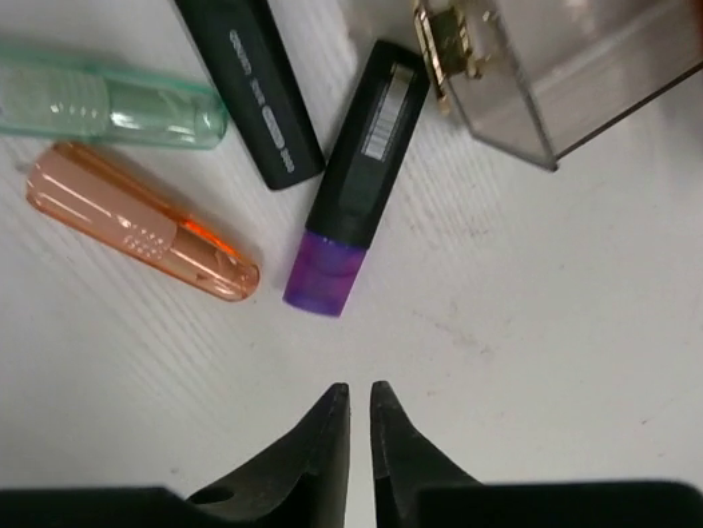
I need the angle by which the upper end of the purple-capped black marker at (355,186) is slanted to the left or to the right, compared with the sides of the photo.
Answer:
right by 20°
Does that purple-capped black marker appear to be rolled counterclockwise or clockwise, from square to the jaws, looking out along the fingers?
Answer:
CW
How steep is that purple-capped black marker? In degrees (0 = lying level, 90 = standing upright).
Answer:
4°
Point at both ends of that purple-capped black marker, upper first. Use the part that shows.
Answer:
(406,49) and (309,310)
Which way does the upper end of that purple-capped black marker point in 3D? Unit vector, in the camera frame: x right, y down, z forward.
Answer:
(0.35, -0.91, -0.22)
